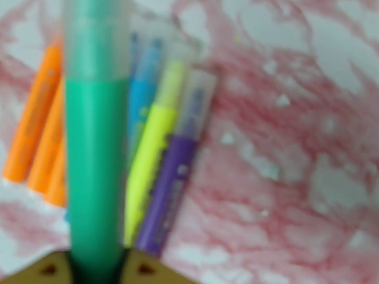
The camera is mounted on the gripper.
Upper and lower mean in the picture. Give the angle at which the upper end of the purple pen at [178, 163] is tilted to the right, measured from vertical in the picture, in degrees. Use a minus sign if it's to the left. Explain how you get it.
Ends: upper [205, 70]; lower [145, 253]
Result: 18
